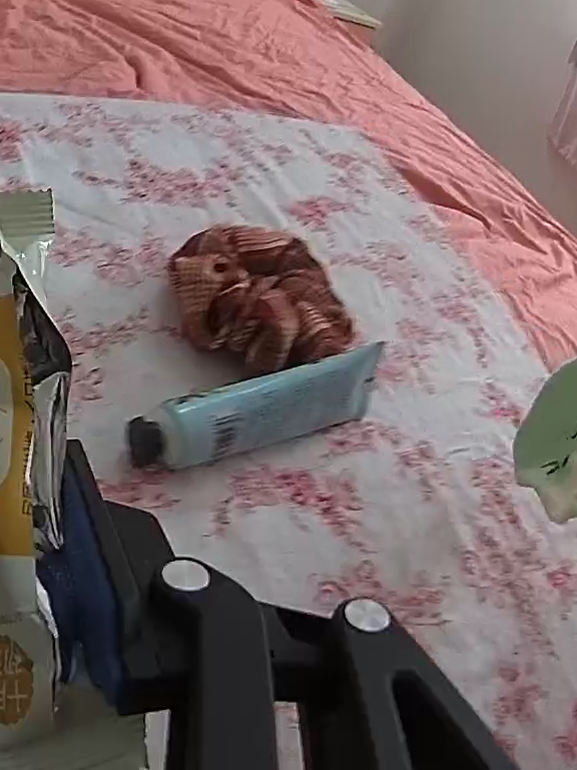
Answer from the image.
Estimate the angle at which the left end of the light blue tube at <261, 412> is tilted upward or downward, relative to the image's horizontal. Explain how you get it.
Ends: left <129, 447>; right <391, 371>
Result: 16° downward.
